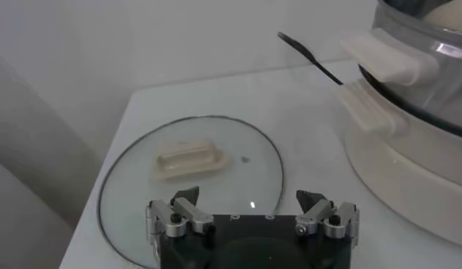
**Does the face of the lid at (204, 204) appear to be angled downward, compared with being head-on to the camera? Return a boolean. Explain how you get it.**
Normal (right, down, forward): (-0.10, -0.72, -0.68)
Result: False

